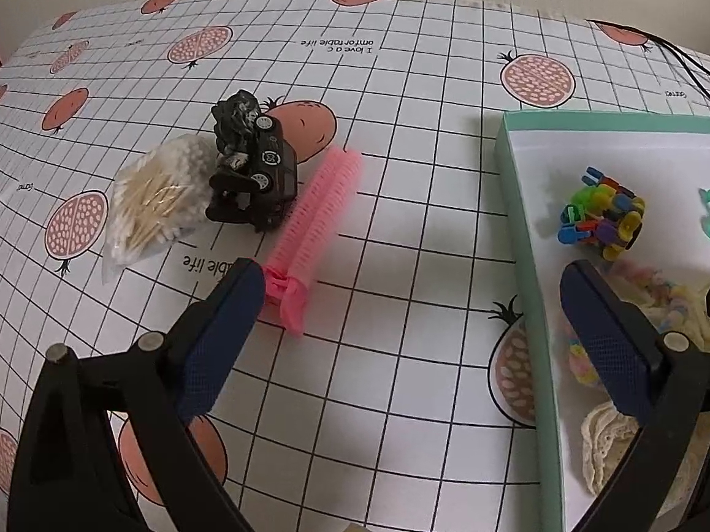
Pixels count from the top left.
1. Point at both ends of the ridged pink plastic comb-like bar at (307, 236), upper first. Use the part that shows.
(348, 148) and (270, 324)
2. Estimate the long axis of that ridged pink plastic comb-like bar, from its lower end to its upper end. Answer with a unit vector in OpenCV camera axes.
x=0.32, y=-0.88, z=0.35
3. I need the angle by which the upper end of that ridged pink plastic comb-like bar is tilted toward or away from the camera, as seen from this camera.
23° away
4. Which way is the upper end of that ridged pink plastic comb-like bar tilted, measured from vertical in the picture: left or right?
right
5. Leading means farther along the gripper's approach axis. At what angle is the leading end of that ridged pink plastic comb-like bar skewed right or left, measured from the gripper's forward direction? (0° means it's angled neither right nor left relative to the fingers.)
17° right
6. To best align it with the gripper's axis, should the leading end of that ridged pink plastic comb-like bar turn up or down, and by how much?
turn it 35° down
